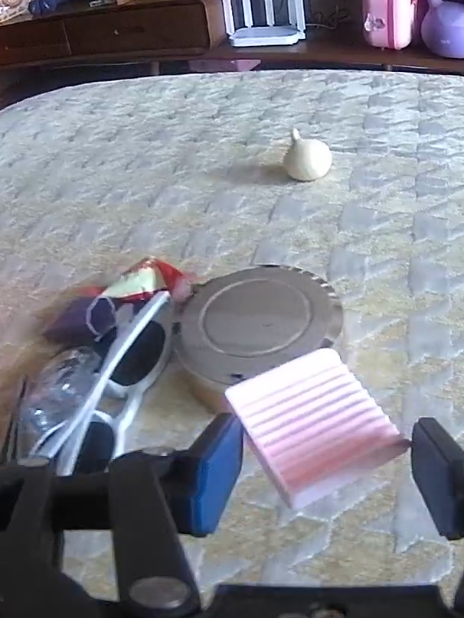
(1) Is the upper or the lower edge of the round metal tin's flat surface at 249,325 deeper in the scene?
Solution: Upper
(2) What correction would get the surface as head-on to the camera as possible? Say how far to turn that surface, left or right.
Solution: Turn it right by 13°
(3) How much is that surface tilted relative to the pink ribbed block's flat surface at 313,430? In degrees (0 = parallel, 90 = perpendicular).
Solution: 3°
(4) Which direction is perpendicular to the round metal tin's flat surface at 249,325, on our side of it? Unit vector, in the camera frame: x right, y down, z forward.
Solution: x=-0.17, y=-0.72, z=-0.67
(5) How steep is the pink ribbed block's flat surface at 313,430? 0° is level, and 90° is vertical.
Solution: 2°
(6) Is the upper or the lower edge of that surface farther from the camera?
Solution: Upper
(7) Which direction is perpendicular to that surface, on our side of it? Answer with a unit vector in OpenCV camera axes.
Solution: x=-0.13, y=-0.73, z=-0.67
